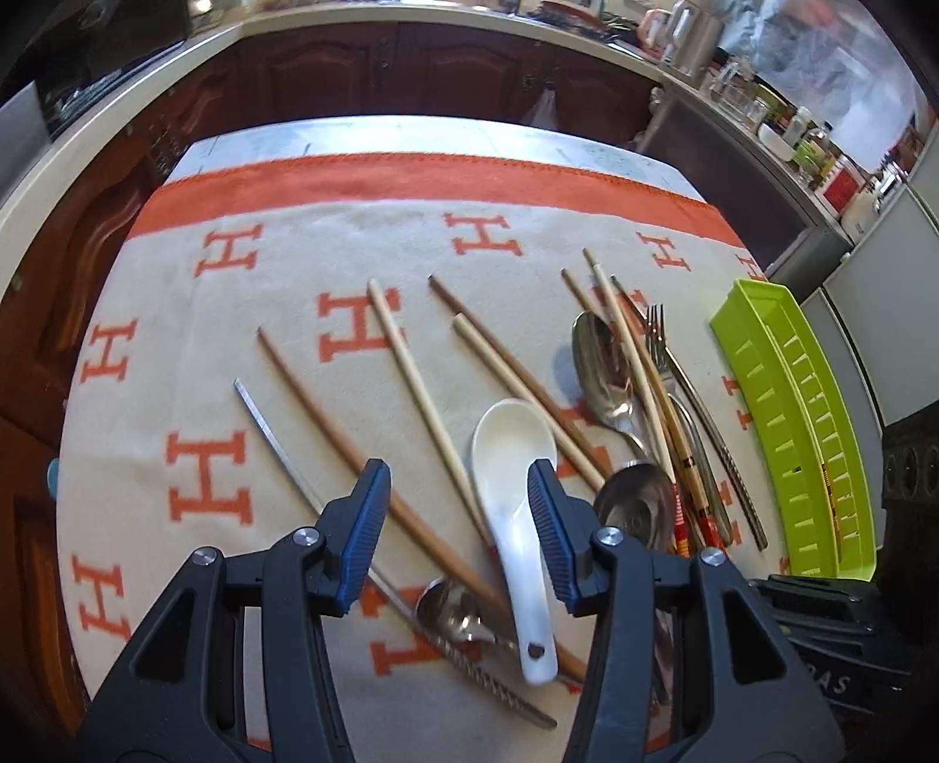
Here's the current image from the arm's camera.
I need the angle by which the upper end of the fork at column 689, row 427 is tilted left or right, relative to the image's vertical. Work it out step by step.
Ends: upper column 637, row 312; lower column 726, row 546
Result: 21 deg left
